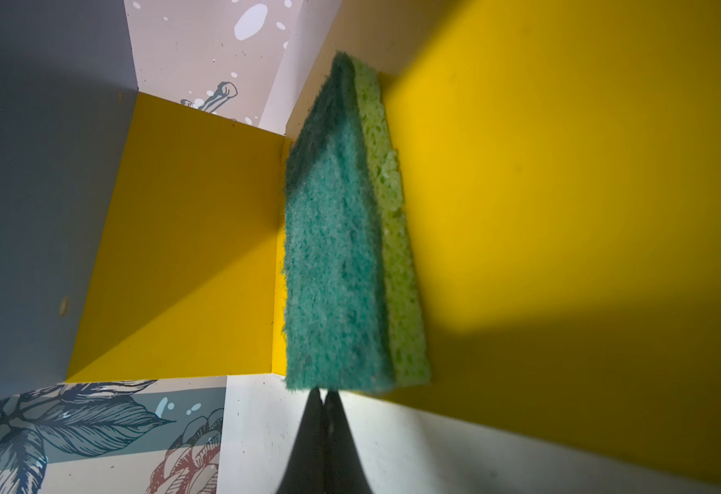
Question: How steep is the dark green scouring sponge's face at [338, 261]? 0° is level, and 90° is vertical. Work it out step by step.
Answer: Normal (right, down, forward): x=-0.82, y=-0.11, z=-0.57
Up: x=-0.85, y=-0.10, z=-0.52
Result: 4 deg

